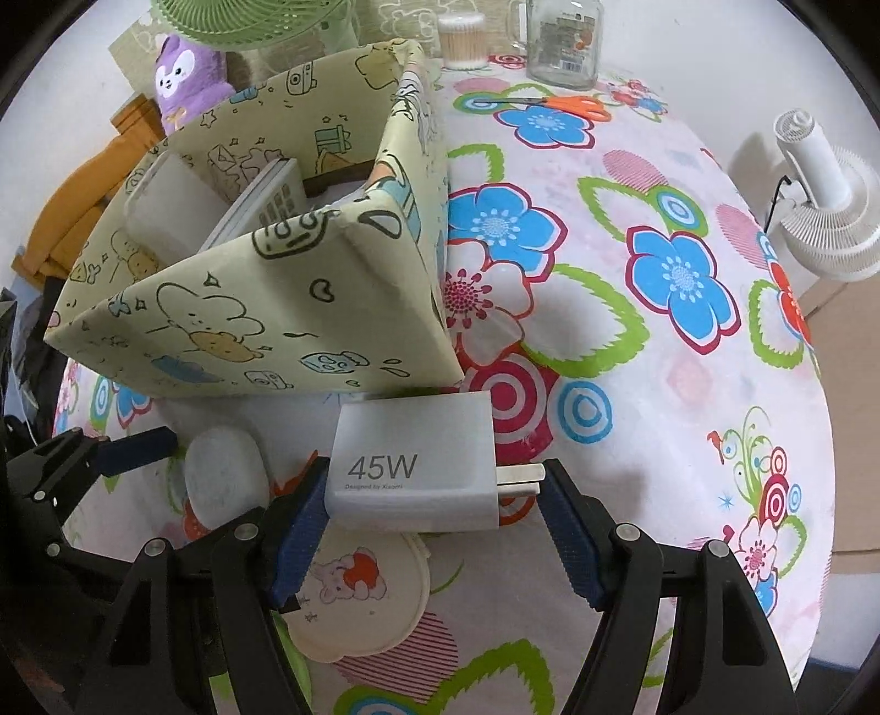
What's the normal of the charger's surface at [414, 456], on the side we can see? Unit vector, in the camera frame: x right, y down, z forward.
[-0.13, -0.70, -0.71]
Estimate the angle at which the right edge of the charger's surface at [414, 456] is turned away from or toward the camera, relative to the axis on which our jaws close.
Toward by 8°.
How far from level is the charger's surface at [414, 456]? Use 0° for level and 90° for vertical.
22°.
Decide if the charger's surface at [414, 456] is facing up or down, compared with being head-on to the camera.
Up.
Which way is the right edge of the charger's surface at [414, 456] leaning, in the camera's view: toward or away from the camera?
Toward.
